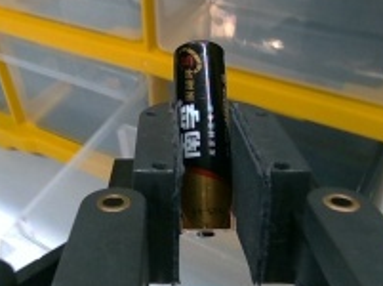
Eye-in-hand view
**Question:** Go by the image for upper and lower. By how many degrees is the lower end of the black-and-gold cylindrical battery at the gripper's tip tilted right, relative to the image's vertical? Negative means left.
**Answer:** 4

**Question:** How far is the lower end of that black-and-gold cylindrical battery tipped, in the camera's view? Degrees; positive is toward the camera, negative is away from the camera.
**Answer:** 7

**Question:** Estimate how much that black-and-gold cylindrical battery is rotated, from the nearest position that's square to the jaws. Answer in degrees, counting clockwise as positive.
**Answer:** -4

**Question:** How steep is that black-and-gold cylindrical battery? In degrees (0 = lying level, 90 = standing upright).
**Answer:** 40 degrees

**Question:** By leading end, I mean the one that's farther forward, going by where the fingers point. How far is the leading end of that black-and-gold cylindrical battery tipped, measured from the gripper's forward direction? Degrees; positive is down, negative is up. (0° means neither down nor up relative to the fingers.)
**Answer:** -62

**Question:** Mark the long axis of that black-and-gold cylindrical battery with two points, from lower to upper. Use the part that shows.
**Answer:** x=210, y=228 and x=197, y=41

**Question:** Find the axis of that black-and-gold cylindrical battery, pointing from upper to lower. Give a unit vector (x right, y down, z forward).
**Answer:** x=0.06, y=0.99, z=-0.09

